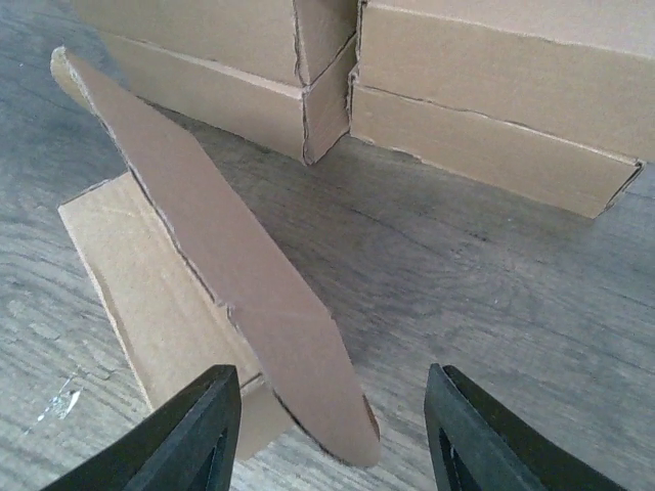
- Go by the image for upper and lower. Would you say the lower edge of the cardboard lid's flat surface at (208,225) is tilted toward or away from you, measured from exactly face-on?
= Toward
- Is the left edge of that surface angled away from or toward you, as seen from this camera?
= Toward
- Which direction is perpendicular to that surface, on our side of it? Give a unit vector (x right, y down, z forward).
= (0.72, -0.68, -0.16)
